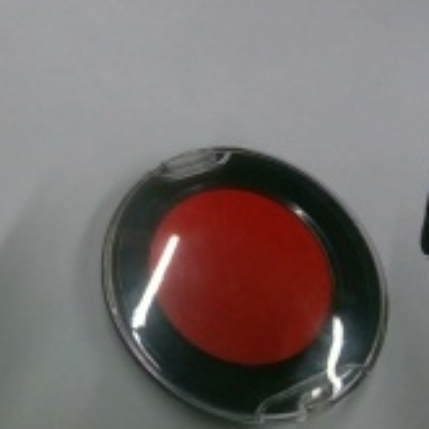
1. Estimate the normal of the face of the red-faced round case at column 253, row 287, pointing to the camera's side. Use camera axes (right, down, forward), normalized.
[0.23, -0.43, -0.87]
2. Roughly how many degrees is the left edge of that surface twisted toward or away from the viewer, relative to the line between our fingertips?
5 degrees toward
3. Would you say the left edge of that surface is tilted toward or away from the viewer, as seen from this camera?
Toward
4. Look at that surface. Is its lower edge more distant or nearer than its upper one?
Nearer
